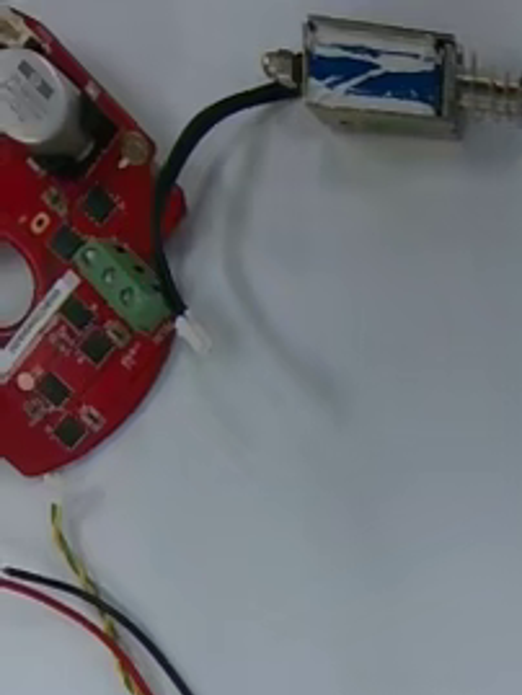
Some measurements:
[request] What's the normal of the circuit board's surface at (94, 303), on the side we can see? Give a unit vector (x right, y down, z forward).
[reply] [-0.23, -0.14, -0.96]
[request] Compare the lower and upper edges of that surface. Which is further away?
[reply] The upper edge
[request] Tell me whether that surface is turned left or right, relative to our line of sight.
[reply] Left
